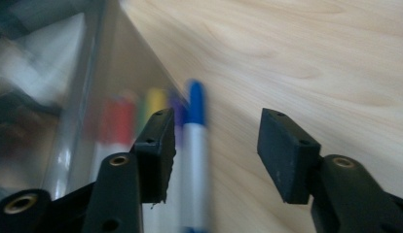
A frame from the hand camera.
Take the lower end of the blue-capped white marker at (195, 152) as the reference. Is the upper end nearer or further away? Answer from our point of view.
further away
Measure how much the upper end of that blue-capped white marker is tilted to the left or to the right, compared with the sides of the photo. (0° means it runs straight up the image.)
right by 1 degree
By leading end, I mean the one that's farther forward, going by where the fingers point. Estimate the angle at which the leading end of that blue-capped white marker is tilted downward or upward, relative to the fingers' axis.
up by 52 degrees
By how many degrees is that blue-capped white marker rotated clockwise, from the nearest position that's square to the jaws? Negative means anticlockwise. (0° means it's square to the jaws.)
1
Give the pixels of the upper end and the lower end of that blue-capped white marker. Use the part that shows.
(196, 80) and (194, 232)
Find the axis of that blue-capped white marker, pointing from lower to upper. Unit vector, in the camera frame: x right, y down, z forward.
x=0.00, y=-0.94, z=0.34
